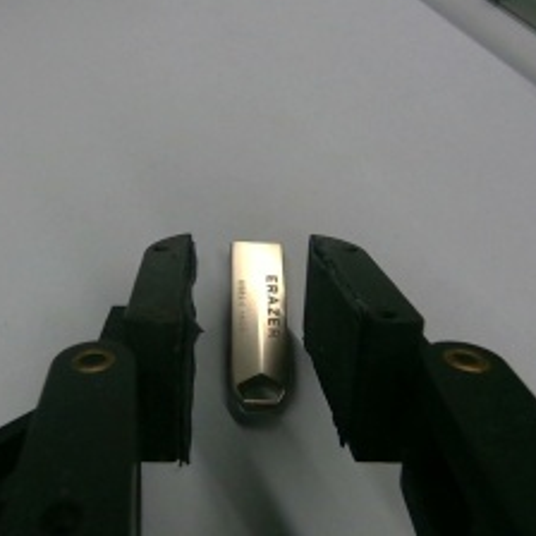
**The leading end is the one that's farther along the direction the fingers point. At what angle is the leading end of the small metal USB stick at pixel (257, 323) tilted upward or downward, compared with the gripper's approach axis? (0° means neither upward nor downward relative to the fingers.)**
Up by 42 degrees

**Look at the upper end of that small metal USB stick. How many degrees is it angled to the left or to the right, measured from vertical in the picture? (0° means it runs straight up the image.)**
0 degrees

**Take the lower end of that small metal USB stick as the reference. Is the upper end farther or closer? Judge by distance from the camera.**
Farther

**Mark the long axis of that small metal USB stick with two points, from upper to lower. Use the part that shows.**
(257, 242) and (258, 408)

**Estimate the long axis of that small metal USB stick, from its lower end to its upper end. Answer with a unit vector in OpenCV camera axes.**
(-0.02, -0.88, 0.47)

